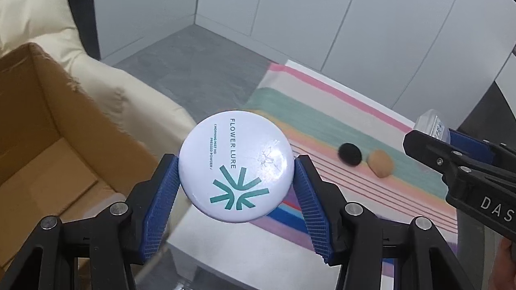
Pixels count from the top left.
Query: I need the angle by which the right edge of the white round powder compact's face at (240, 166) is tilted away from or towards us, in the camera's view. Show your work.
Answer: Normal (right, down, forward): x=0.07, y=-0.29, z=-0.95
Result: 0°.
